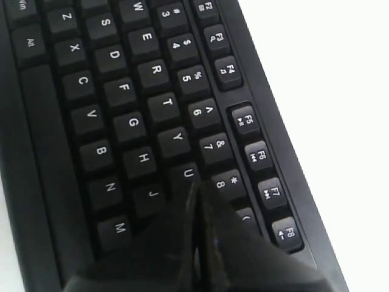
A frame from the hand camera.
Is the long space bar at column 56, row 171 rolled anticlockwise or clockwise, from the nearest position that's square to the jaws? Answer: anticlockwise
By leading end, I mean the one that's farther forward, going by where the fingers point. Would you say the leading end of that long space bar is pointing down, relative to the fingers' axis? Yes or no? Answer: no
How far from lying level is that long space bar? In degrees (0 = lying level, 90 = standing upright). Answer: 0°
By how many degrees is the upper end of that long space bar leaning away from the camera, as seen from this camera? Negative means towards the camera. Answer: 12
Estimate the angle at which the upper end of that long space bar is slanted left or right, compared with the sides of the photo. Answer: left by 13°
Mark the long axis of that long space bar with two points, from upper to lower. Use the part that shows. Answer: column 31, row 66 and column 80, row 278
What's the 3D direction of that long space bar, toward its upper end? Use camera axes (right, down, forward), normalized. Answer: (-0.31, -0.94, 0.15)
